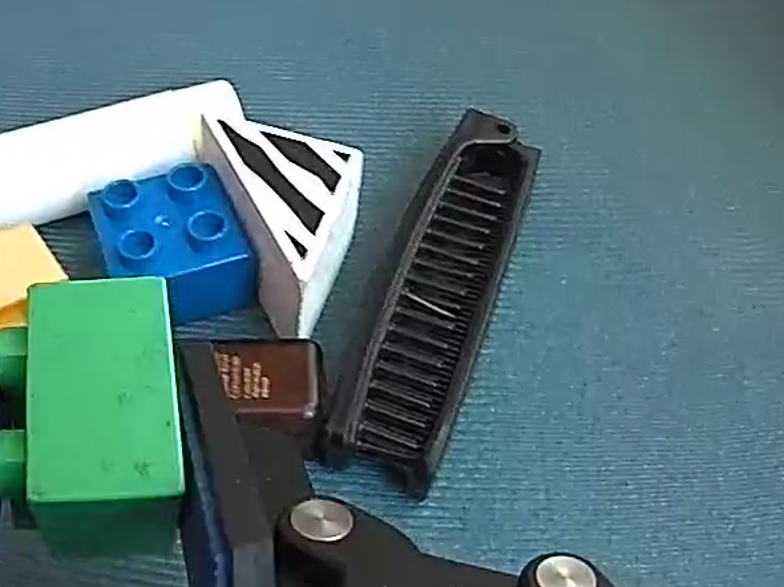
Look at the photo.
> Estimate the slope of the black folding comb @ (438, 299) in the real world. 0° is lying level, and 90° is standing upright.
3°
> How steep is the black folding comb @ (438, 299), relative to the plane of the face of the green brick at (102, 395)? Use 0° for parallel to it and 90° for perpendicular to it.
1°
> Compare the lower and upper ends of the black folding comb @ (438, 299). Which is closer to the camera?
lower
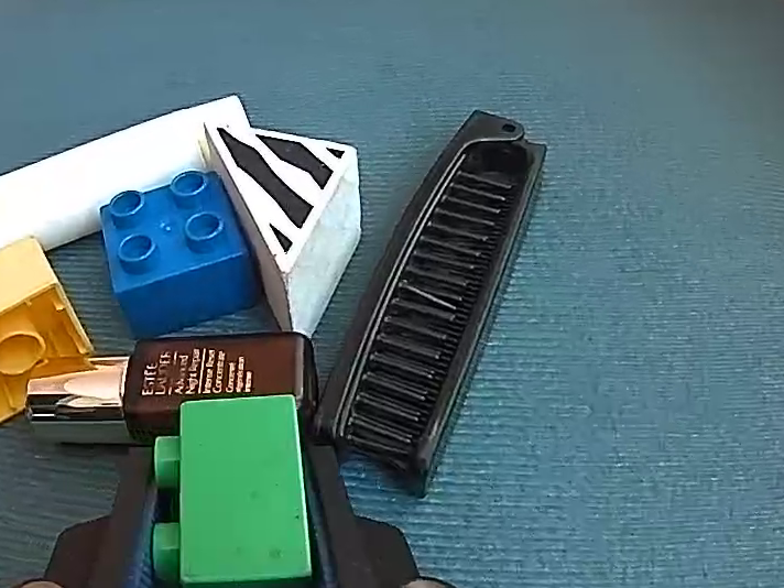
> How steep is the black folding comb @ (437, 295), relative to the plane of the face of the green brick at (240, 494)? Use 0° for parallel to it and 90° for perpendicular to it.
7°
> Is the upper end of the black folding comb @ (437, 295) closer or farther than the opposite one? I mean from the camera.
farther
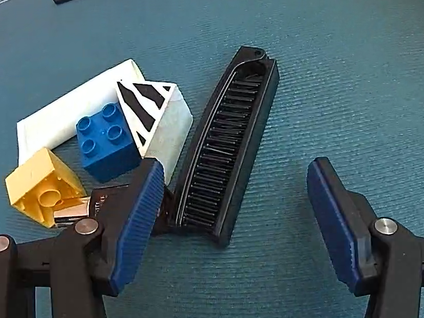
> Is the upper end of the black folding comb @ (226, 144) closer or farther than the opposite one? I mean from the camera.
farther
